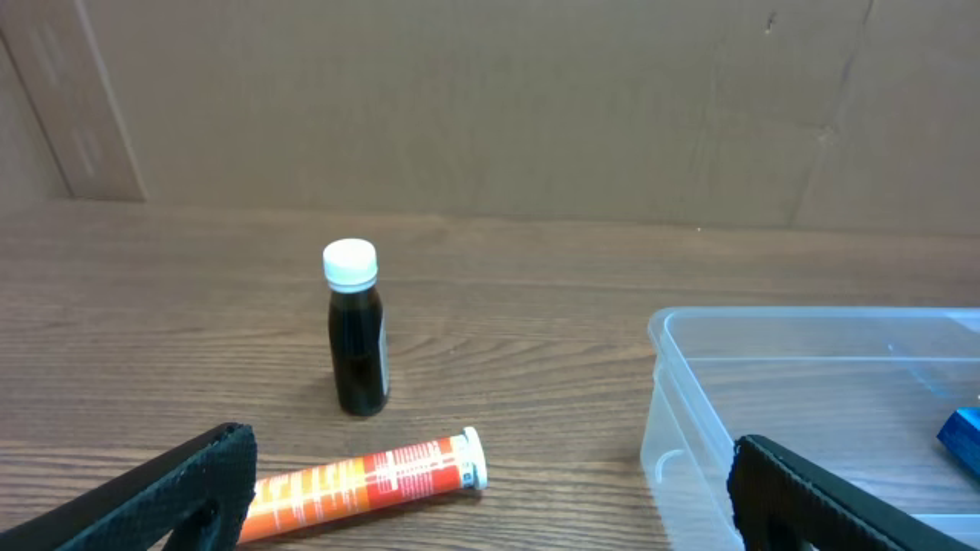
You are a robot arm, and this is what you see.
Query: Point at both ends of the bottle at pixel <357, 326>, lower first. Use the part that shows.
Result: <367, 415> and <349, 239>
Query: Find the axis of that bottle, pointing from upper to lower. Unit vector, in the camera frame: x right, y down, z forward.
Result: x=-0.02, y=0.92, z=0.40
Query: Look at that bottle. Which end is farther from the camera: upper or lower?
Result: Lower.
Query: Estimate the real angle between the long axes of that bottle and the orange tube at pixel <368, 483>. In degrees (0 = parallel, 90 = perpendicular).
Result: 87°.
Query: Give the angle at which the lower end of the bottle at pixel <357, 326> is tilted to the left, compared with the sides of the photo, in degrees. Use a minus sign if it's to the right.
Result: -6
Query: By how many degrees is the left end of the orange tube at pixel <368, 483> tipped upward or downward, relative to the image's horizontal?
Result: 13° down.
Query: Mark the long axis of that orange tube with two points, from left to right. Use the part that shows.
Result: <237, 512> and <483, 456>
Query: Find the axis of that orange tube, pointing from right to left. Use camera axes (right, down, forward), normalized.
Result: x=-0.96, y=0.14, z=-0.23
